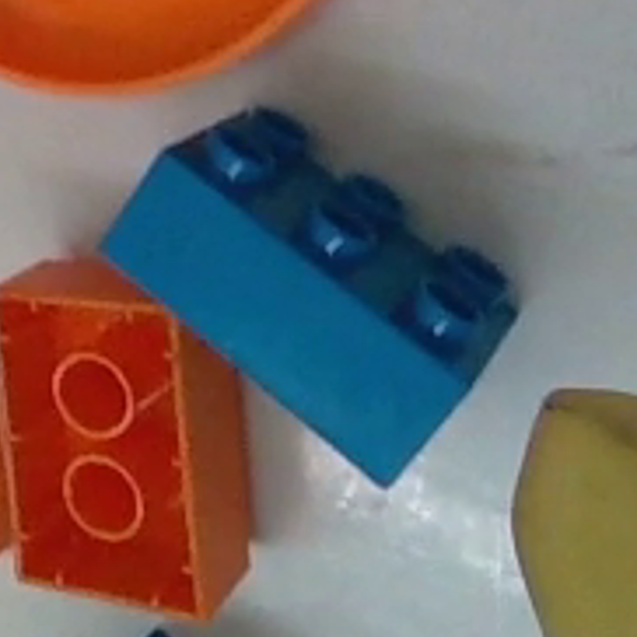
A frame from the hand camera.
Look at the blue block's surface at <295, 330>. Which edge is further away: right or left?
left
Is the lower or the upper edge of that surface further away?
lower
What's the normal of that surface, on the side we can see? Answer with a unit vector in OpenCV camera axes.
x=-0.30, y=0.29, z=-0.91
